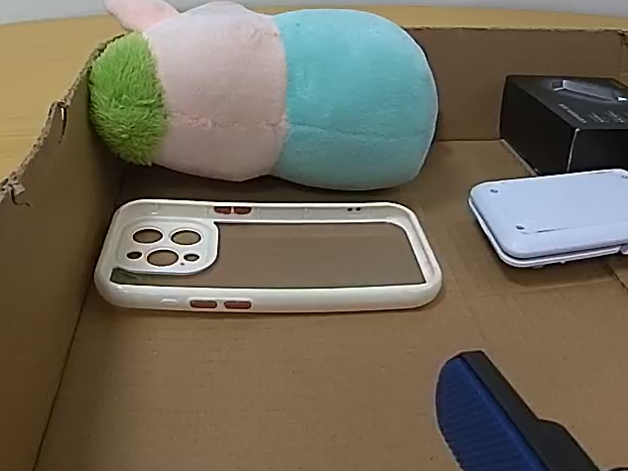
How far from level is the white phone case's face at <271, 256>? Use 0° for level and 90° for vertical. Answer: 1°
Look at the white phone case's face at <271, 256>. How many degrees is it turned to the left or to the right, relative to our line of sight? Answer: 3° right
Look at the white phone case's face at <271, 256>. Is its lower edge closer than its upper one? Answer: Yep
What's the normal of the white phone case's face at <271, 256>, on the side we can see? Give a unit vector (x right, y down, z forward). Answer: x=0.07, y=-0.84, z=-0.53
